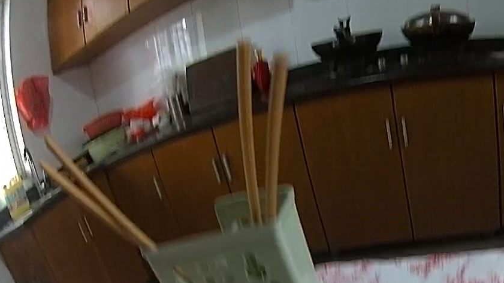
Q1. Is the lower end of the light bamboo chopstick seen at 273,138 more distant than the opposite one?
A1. yes

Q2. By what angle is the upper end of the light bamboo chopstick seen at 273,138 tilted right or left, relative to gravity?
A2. 15° right

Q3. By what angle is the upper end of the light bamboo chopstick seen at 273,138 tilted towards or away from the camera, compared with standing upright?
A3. 27° towards the camera

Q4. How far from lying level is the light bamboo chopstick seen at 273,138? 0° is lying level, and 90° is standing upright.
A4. 60°

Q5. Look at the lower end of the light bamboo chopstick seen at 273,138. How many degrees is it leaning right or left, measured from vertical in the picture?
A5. 3° left

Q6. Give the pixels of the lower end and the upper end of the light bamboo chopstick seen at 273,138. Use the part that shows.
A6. 272,222 and 282,54

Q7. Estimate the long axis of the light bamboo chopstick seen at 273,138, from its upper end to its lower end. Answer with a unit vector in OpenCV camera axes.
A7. (0.02, 0.81, 0.59)

